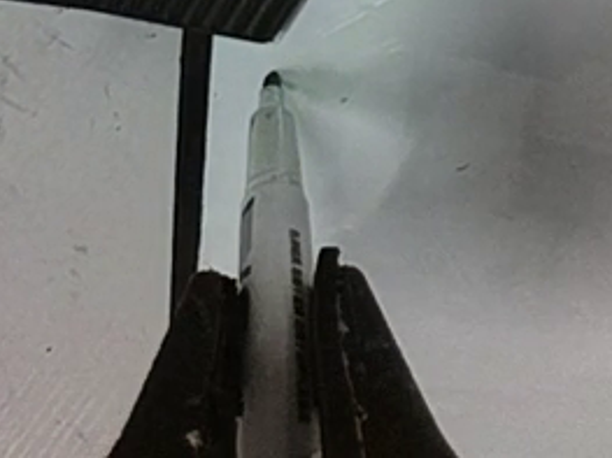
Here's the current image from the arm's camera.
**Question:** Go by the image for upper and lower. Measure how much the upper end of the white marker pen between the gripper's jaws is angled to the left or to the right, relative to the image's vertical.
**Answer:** Left by 1°

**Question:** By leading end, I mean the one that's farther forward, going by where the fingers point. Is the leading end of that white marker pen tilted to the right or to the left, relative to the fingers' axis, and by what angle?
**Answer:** 0°

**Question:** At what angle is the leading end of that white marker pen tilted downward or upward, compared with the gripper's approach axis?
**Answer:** Down by 15°

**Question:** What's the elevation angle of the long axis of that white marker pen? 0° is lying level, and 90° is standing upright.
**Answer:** 40°

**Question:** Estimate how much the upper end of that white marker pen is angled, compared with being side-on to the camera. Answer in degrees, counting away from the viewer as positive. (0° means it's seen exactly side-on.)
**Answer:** 57

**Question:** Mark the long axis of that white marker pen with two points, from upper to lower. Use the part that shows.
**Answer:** x=275, y=75 and x=281, y=457

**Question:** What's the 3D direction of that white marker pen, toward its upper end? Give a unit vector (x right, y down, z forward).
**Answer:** [-0.04, -0.57, 0.82]

